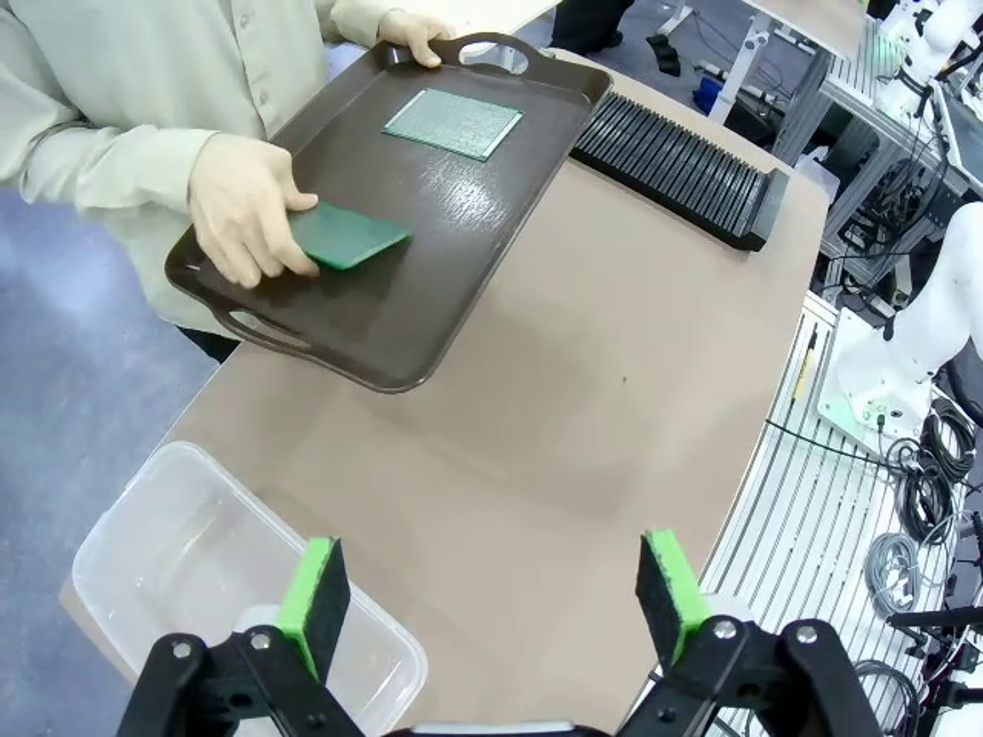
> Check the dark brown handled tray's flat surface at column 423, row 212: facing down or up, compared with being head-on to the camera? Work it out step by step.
Normal (right, down, forward): x=-0.05, y=-0.47, z=-0.88
Result: Up.
